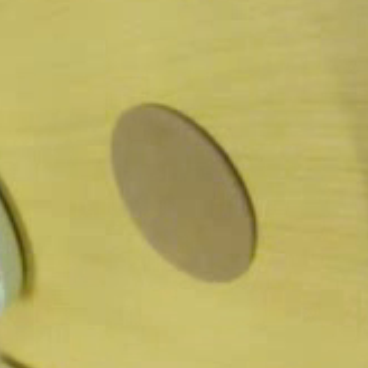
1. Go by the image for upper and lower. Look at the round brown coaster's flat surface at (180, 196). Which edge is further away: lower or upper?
the lower edge
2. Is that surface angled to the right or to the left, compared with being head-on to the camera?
to the left
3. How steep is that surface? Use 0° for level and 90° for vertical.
1 degree
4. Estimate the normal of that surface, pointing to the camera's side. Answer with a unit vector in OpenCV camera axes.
[-0.76, 0.35, -0.54]
